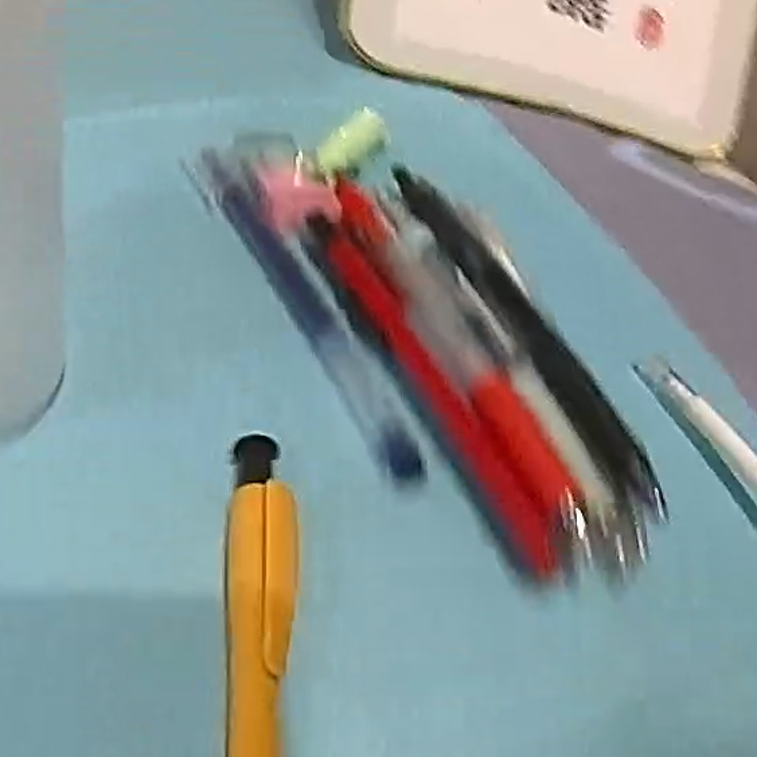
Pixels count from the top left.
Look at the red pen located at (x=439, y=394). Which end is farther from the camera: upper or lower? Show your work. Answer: Ends: upper (x=316, y=220); lower (x=550, y=578)
Axis, lower to upper (right, down, forward): x=-0.43, y=-0.71, z=0.56
Result: The upper end.
